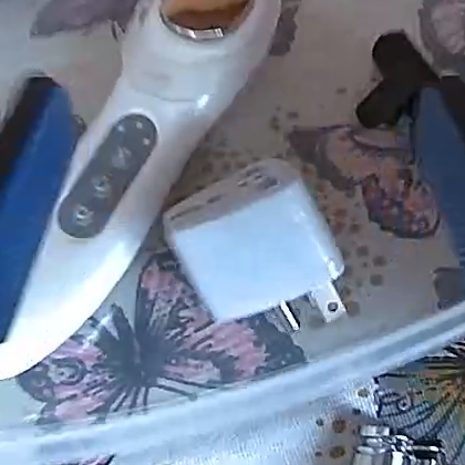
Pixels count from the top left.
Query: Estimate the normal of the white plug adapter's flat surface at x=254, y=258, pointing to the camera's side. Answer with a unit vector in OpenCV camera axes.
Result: x=-0.07, y=0.38, z=-0.92
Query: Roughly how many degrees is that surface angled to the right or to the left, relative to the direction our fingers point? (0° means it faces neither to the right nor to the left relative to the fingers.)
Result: left by 3 degrees
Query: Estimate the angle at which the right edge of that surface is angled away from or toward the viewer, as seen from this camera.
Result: toward by 2 degrees
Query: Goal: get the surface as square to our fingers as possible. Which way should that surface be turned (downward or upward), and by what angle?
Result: turn it down by 20 degrees
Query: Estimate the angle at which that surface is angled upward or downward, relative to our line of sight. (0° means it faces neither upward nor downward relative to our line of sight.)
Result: down by 24 degrees
